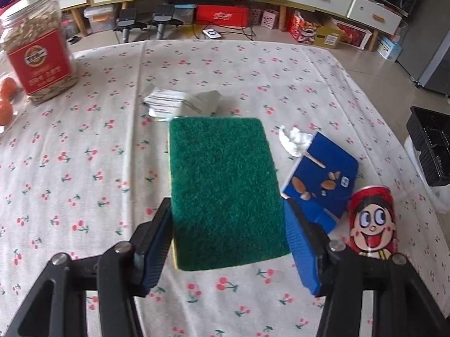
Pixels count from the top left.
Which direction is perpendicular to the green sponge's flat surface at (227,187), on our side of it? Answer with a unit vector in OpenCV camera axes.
x=0.17, y=-0.39, z=-0.91
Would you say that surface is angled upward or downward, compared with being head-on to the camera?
up
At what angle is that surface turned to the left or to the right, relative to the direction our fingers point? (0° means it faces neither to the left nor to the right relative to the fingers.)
right by 14°
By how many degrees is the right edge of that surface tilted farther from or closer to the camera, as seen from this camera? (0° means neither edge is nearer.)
farther by 11°
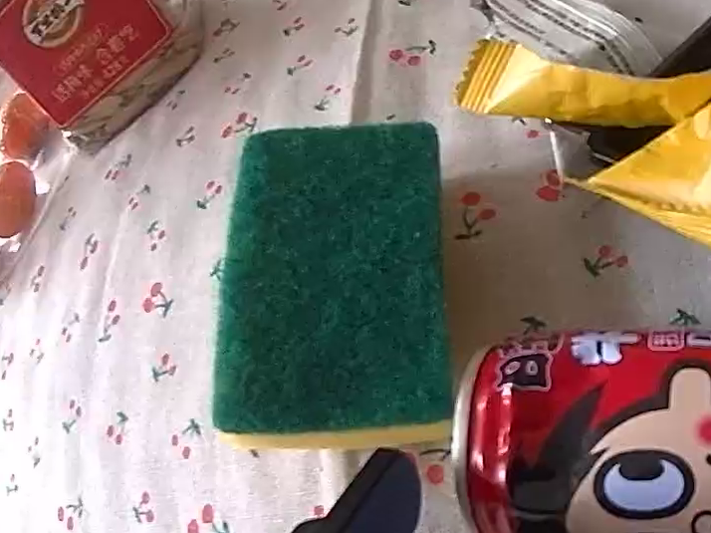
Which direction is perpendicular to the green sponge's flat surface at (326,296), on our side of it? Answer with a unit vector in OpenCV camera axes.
x=-0.14, y=-0.48, z=-0.87
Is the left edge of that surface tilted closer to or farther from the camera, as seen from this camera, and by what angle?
farther by 12°
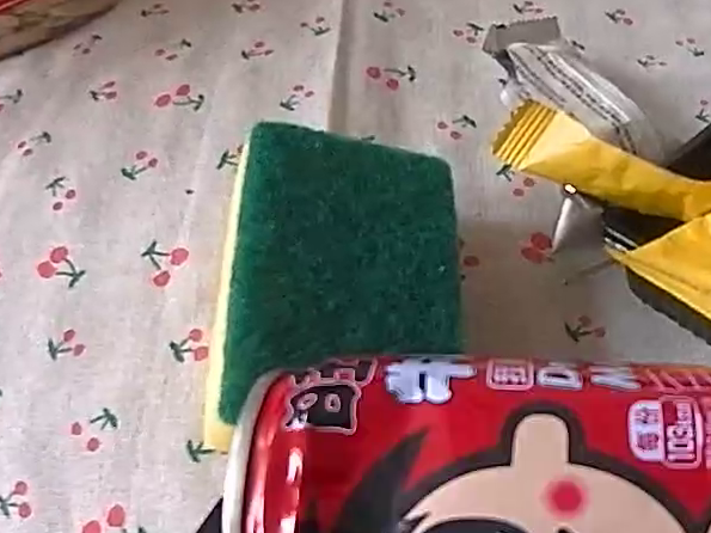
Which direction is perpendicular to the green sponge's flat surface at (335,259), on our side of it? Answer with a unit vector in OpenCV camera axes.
x=0.29, y=-0.52, z=-0.80
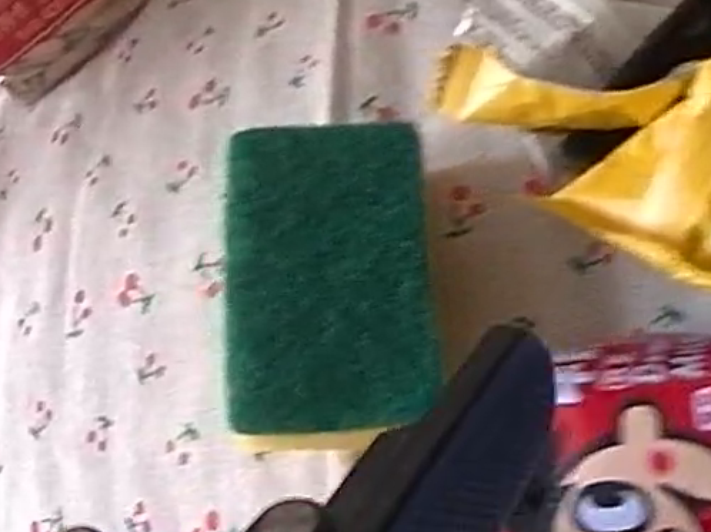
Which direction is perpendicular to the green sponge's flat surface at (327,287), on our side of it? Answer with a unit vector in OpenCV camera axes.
x=-0.14, y=-0.42, z=-0.90
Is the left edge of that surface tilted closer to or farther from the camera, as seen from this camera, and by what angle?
farther by 11°
